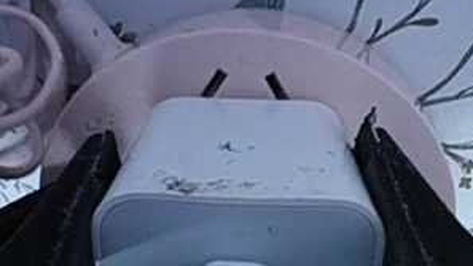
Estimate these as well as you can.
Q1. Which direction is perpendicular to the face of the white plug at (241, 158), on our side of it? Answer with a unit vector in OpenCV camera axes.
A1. x=0.05, y=-0.90, z=-0.44

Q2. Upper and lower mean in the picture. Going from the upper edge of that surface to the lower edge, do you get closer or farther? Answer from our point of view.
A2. closer

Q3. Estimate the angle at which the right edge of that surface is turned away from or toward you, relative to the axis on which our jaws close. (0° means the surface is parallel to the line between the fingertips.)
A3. 4° away

